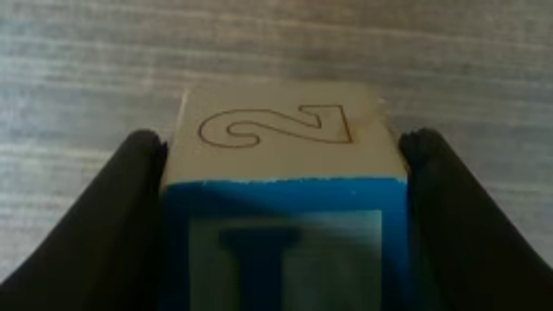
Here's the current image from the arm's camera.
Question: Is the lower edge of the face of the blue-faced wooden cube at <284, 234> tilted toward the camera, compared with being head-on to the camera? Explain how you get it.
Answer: Normal (right, down, forward): (0.05, 0.42, -0.91)
Result: no

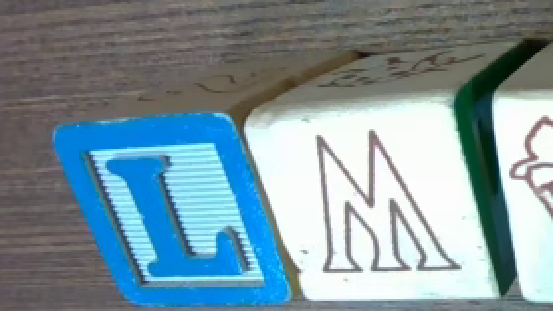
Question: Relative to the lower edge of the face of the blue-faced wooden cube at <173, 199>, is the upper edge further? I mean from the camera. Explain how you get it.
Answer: Normal (right, down, forward): (-0.59, 0.40, -0.70)
Result: no

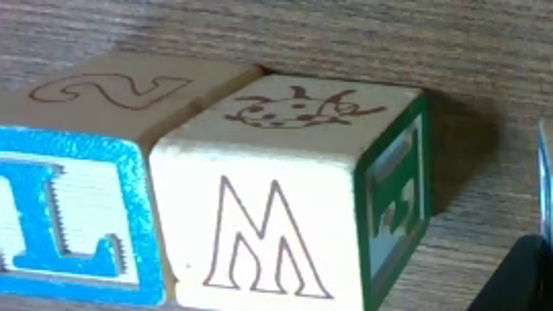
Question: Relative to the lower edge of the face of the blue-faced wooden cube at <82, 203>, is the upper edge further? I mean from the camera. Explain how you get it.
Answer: Normal (right, down, forward): (-0.50, 0.44, -0.74)
Result: no

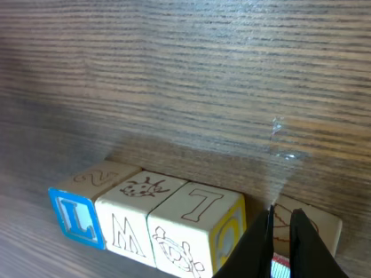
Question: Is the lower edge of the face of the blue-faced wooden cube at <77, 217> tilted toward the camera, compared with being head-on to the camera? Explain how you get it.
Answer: Normal (right, down, forward): (-0.60, 0.35, -0.71)
Result: no

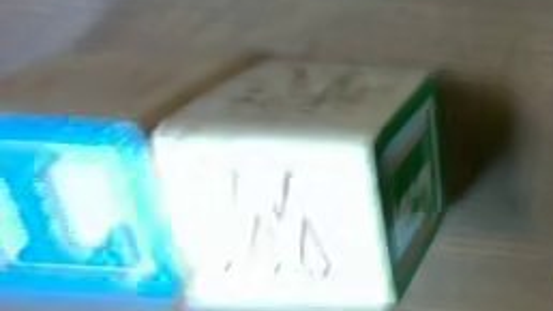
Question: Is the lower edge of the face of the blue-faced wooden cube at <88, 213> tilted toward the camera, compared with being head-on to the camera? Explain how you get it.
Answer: Normal (right, down, forward): (-0.43, 0.44, -0.79)
Result: no

